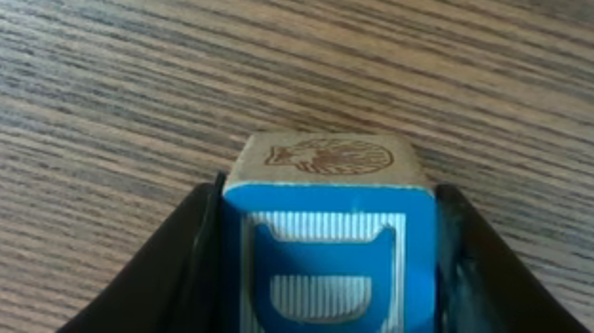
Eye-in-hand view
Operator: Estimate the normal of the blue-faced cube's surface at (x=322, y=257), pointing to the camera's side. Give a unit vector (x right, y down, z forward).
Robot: (-0.10, 0.32, -0.94)
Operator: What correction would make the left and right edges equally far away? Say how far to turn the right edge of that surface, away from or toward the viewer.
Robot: Turn it away from the viewer by 4 deg.
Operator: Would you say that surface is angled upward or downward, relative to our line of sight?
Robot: Downward.
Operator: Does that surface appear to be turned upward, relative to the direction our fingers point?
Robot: Yes.
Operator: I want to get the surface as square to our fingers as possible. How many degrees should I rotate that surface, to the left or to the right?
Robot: Turn it to the right by 3 deg.
